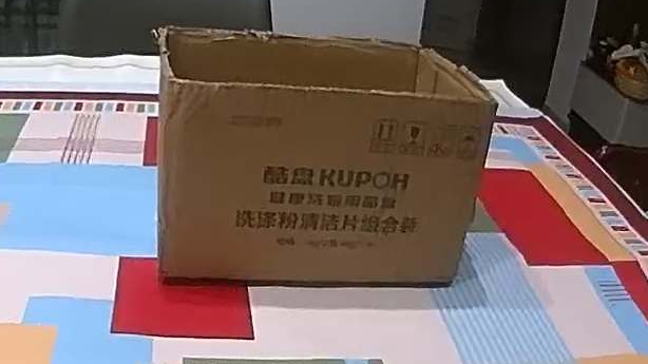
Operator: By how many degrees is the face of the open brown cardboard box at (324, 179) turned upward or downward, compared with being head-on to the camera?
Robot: 28 degrees down
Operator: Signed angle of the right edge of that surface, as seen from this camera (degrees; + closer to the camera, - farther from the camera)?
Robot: -13
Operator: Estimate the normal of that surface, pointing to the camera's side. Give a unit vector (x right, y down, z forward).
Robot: (0.20, 0.46, -0.86)
